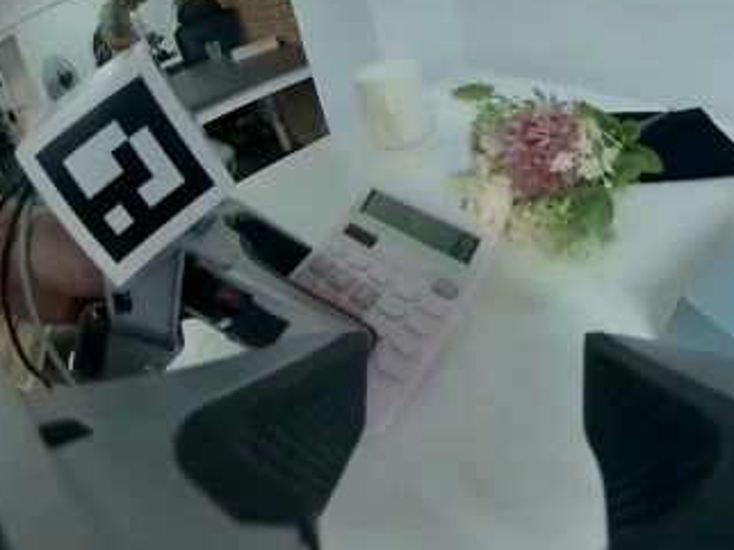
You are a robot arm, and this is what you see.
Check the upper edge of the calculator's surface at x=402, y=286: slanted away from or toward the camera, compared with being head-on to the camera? away
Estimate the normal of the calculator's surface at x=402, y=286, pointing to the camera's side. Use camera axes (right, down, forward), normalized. (-0.13, -0.26, -0.96)
